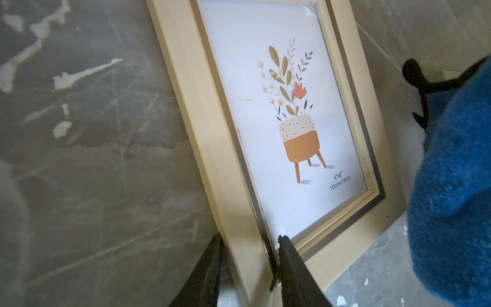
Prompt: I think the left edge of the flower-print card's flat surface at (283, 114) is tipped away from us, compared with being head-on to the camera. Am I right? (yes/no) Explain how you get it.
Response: Normal (right, down, forward): [0.42, -0.09, -0.90]
Result: No.

